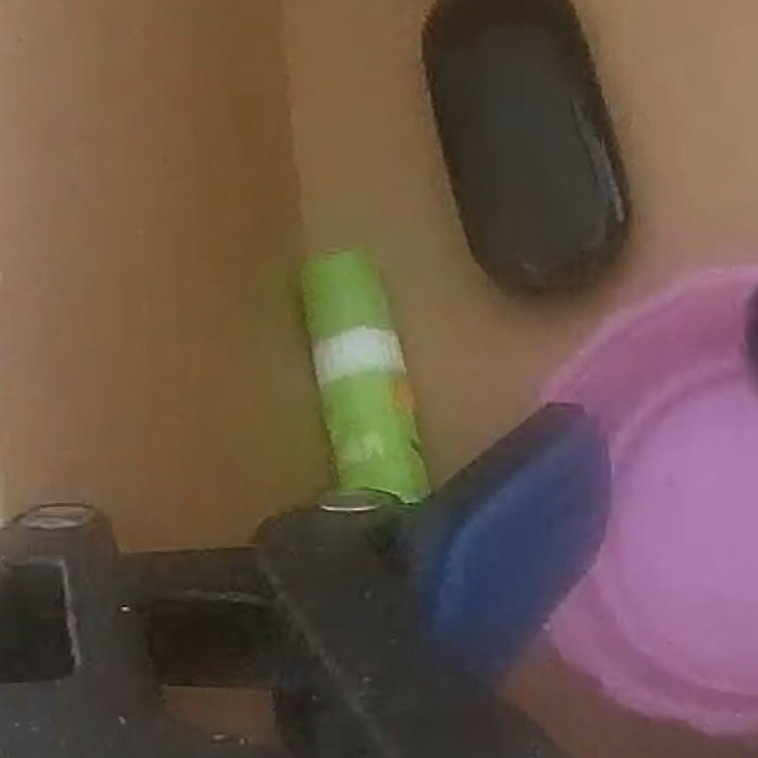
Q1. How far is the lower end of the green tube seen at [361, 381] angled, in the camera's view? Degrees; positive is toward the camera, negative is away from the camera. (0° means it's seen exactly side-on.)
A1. 17

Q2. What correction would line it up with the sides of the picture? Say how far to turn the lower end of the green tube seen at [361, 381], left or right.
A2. Turn it left by 13°

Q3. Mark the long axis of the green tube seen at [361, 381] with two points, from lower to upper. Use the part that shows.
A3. [394, 510] and [332, 251]

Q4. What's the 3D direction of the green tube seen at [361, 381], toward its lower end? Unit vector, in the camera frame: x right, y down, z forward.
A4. (0.22, 0.93, -0.29)

